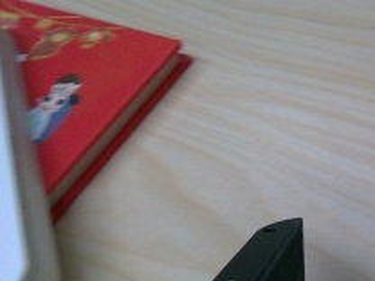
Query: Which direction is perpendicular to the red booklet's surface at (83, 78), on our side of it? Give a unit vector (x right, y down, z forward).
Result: x=-0.39, y=-0.61, z=-0.69
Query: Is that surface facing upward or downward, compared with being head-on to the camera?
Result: upward
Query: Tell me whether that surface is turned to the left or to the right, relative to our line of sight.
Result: to the left
